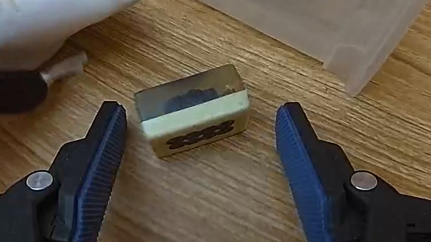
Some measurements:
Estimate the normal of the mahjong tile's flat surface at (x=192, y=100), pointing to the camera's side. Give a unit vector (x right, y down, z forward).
x=-0.02, y=-0.48, z=-0.87
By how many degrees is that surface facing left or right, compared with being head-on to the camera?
5° left
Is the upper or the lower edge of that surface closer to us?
lower
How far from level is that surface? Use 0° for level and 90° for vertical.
10°
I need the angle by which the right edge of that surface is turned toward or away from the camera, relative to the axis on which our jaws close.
4° toward
